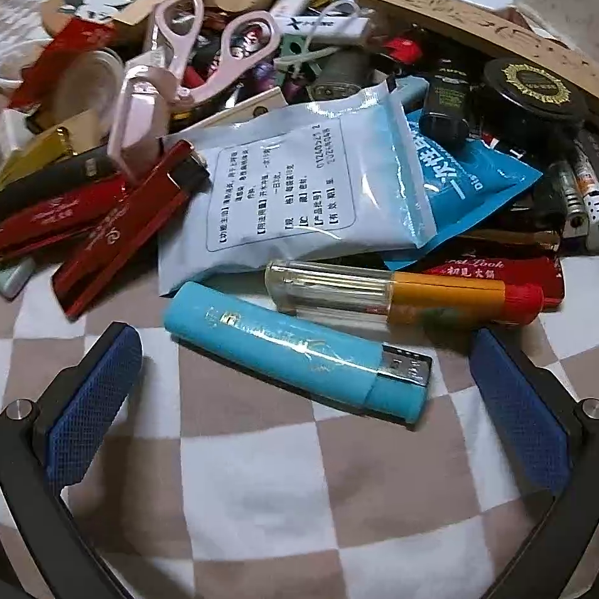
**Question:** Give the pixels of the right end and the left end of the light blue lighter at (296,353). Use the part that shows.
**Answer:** (427,395) and (170,300)

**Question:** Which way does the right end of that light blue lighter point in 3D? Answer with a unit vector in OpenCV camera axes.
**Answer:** [0.91, 0.30, -0.29]

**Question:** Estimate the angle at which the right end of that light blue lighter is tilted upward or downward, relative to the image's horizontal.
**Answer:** 20° down.

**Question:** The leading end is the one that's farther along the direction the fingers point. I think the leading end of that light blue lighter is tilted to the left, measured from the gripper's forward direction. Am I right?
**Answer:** Yes.

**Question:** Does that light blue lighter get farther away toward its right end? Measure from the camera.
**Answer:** No.

